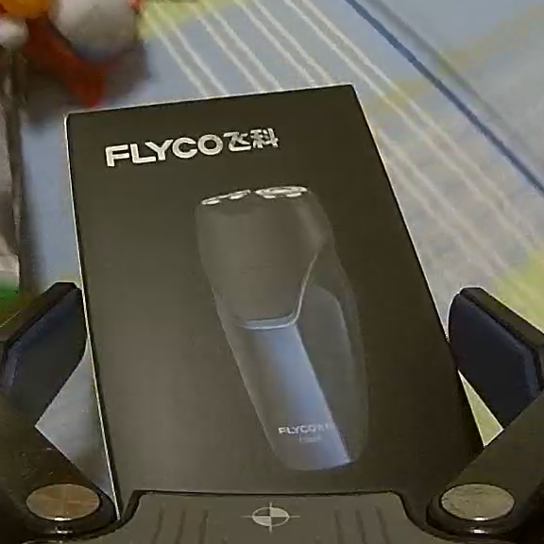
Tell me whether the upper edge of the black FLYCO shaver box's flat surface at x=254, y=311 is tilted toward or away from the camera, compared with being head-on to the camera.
Away

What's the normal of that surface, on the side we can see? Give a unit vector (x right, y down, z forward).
(0.02, -0.43, -0.90)

